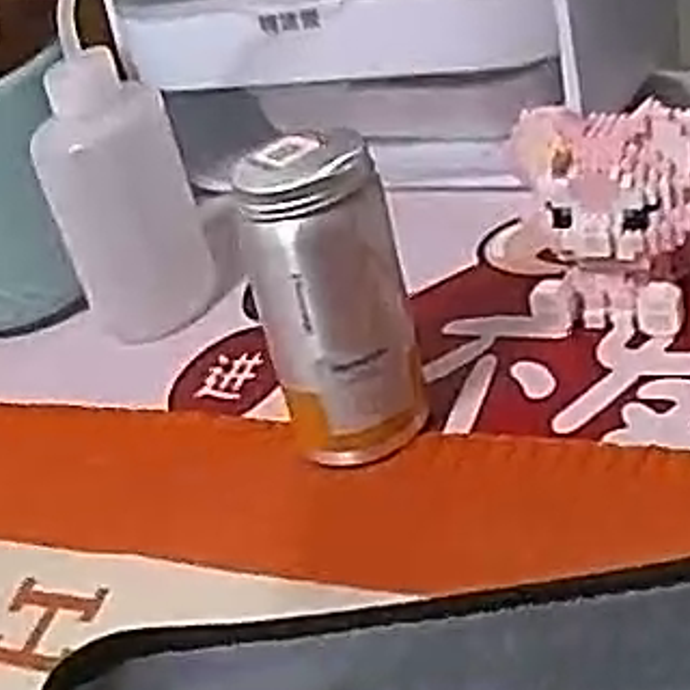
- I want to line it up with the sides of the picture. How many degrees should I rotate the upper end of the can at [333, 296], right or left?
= turn it 13 degrees right
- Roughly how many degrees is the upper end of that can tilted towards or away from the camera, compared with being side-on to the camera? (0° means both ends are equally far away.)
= 25 degrees towards the camera
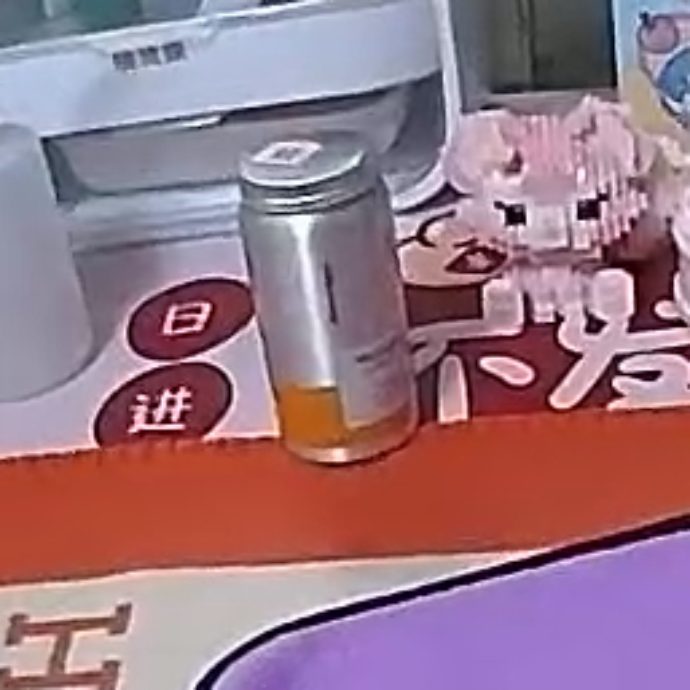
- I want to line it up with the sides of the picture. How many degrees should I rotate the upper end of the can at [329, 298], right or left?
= turn it 11 degrees right
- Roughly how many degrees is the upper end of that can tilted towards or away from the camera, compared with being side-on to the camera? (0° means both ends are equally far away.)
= 24 degrees towards the camera
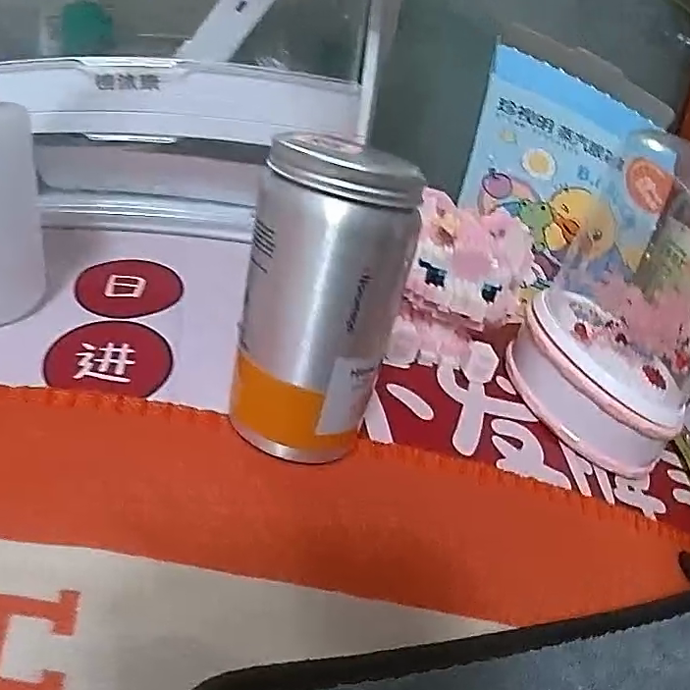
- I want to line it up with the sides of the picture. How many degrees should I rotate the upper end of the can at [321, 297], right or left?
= turn it 10 degrees left
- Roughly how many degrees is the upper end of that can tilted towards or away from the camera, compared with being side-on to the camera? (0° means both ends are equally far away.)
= 22 degrees towards the camera
